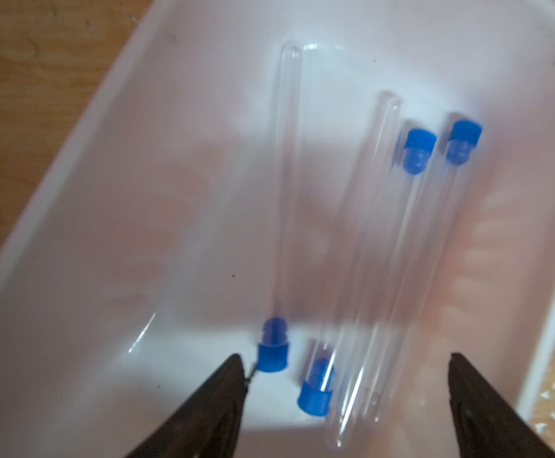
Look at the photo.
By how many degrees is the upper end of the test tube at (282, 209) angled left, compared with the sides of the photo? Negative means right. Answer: -3
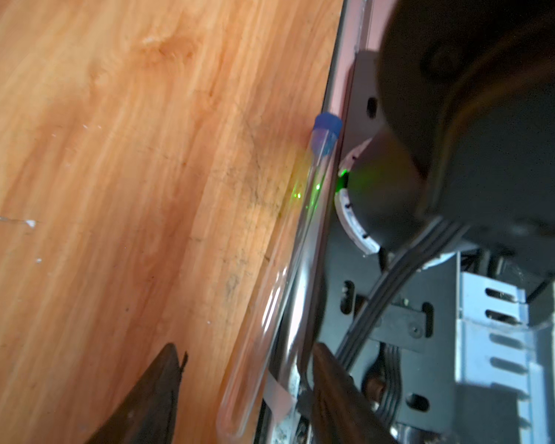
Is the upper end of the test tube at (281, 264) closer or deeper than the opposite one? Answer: deeper
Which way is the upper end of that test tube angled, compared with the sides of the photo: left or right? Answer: right
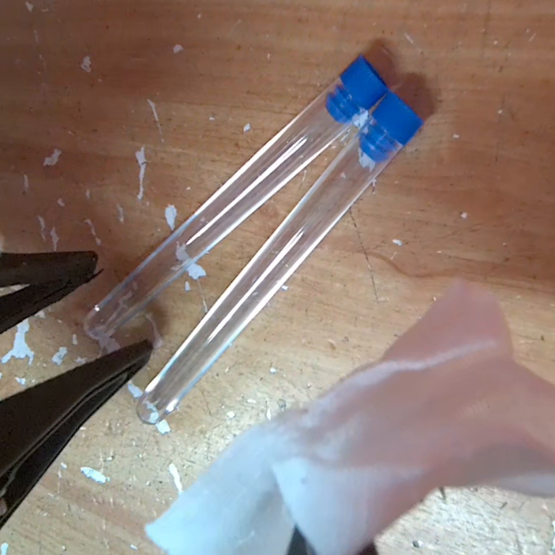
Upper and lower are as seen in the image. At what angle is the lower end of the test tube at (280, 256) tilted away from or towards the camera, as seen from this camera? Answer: away from the camera by 25°
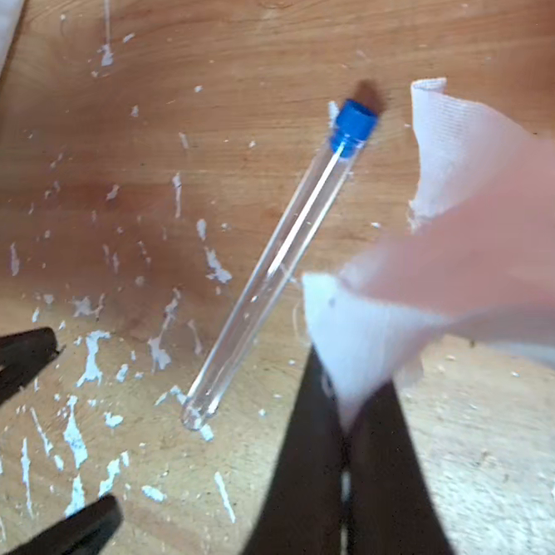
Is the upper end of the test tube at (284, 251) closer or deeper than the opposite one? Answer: closer
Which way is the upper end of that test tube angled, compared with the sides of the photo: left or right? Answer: right
